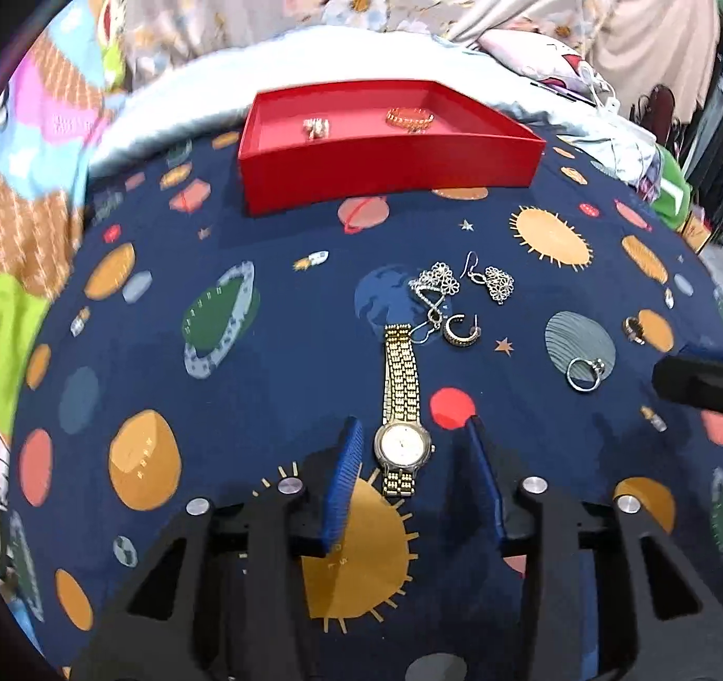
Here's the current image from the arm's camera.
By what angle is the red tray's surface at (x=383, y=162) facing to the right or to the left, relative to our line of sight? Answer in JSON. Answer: {"direction": "right", "degrees": 18}
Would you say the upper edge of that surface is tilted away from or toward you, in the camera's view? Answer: toward
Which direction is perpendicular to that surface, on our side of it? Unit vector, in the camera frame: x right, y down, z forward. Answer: [0.27, 0.81, -0.52]
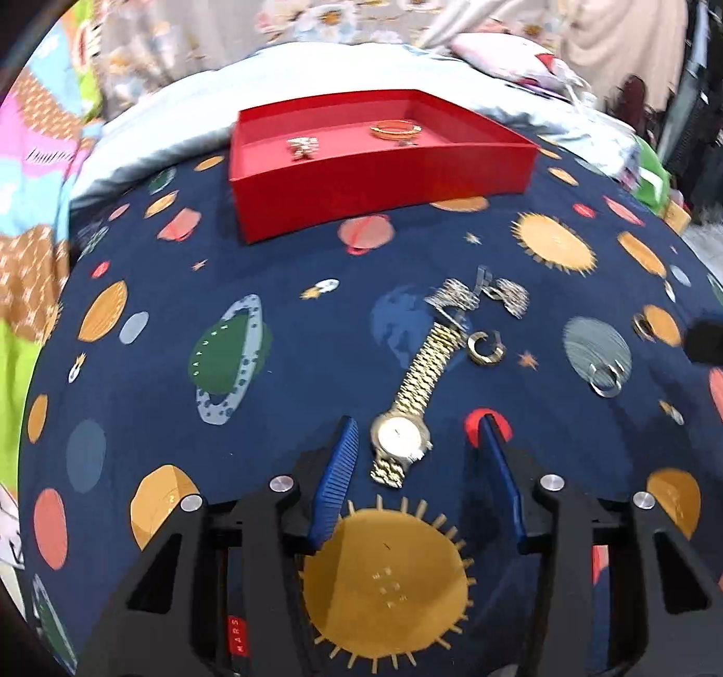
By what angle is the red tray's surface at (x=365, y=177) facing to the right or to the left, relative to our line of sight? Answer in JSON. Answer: {"direction": "right", "degrees": 21}
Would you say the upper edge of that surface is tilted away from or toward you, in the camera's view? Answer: toward
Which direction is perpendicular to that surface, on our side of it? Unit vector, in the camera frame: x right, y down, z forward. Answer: [0.35, 0.76, -0.54]
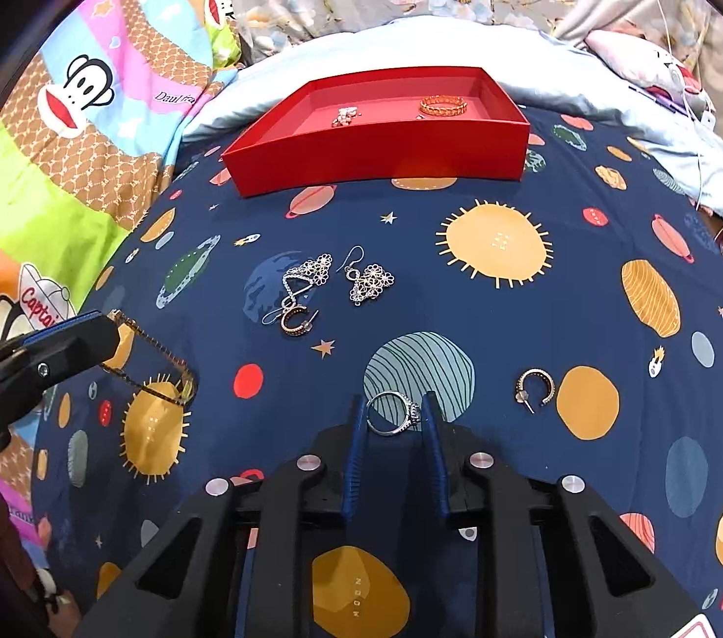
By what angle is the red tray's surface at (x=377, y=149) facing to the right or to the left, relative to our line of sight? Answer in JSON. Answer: {"direction": "left", "degrees": 8}
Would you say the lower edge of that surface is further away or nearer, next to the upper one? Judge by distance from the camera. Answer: further away
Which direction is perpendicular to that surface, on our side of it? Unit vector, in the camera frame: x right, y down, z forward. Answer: [-0.14, 0.86, -0.49]
